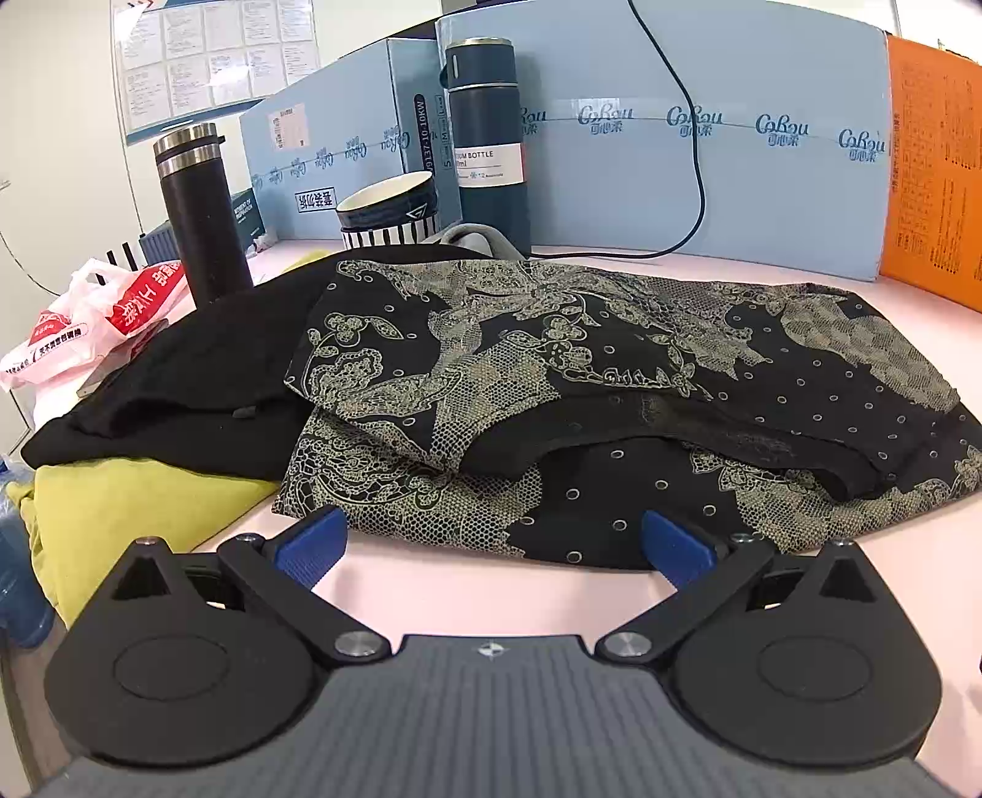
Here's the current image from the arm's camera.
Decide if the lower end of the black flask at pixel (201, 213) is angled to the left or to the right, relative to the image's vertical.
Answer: To the right
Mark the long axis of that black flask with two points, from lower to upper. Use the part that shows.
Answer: (225, 298) and (182, 127)
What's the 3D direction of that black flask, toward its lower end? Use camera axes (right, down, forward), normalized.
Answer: (0.15, 0.85, 0.50)
